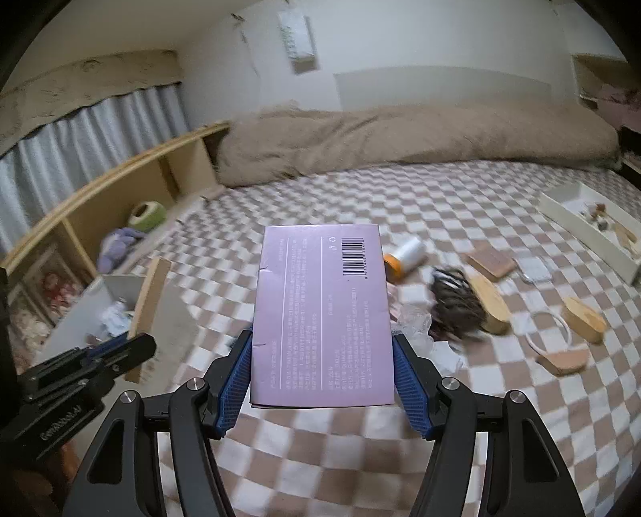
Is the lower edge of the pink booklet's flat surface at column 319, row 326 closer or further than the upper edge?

Closer

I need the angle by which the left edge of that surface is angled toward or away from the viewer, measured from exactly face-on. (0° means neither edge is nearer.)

Away by 3 deg

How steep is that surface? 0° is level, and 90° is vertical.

27 deg

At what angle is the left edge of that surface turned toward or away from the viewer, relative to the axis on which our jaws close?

Away by 2 deg

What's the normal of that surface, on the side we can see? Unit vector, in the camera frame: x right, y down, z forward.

x=-0.05, y=-0.50, z=-0.87

